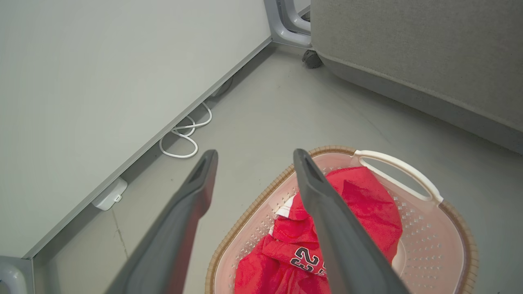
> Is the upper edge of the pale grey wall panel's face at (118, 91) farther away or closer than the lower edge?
Closer.
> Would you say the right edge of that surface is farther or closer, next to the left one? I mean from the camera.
Farther.
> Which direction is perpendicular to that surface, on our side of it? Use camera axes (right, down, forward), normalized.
x=0.70, y=0.48, z=-0.52
